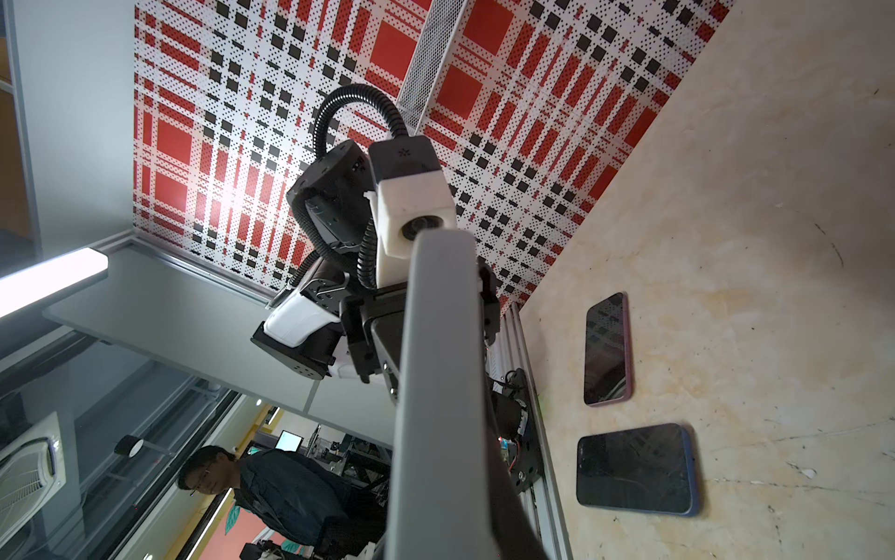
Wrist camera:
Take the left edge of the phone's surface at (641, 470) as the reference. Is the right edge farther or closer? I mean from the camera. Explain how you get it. Normal (right, down, forward): (-0.90, -0.41, -0.14)
Result: Closer
